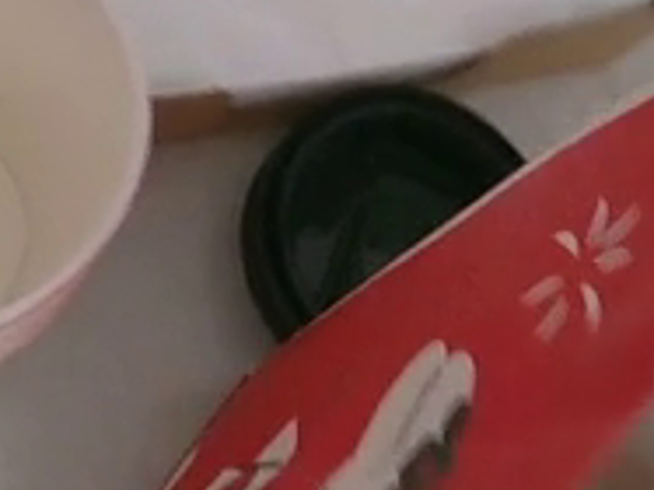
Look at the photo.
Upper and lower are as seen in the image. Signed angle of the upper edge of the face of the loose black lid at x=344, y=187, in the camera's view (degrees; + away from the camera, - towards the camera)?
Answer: -1
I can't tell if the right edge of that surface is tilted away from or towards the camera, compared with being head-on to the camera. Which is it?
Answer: away from the camera
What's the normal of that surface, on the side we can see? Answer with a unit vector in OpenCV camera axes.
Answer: x=0.45, y=0.05, z=-0.89
